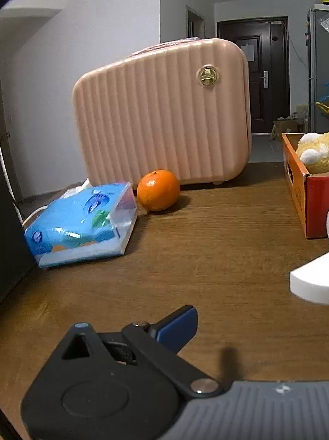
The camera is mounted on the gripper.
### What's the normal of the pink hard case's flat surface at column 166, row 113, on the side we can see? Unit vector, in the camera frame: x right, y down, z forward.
(-0.33, 0.48, -0.81)

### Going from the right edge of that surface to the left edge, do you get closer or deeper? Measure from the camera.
Deeper

